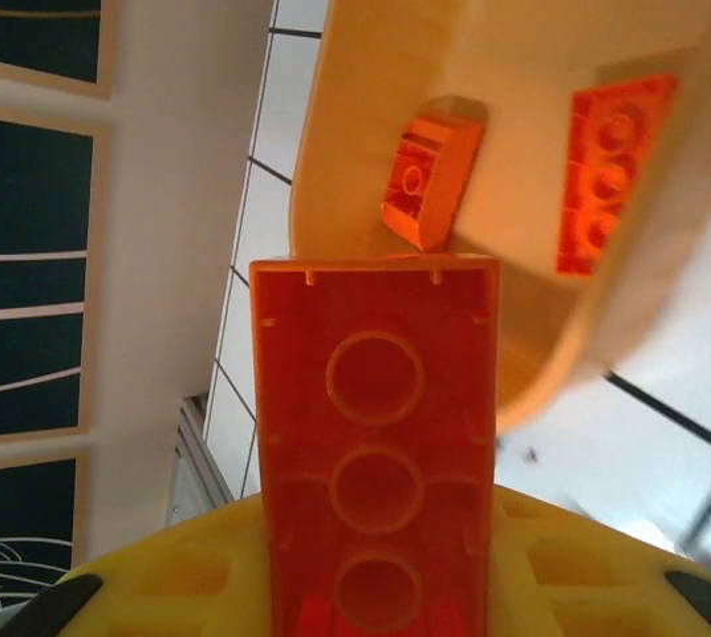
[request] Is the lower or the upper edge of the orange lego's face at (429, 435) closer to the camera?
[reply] upper
